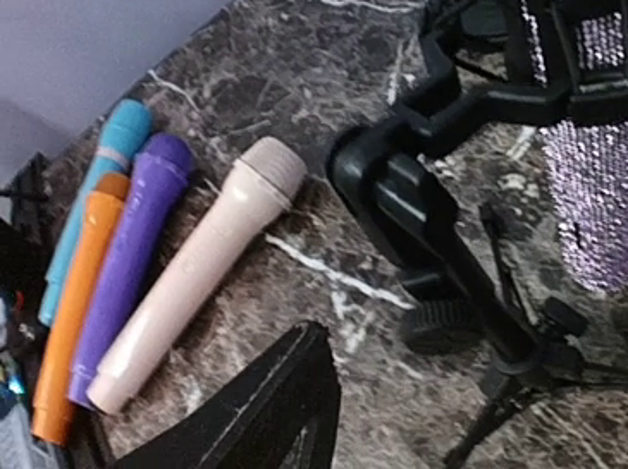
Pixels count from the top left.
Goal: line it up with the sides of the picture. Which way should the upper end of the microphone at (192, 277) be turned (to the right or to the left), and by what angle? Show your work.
Ends: upper (293, 152); lower (96, 407)
Result: turn it left by 38°
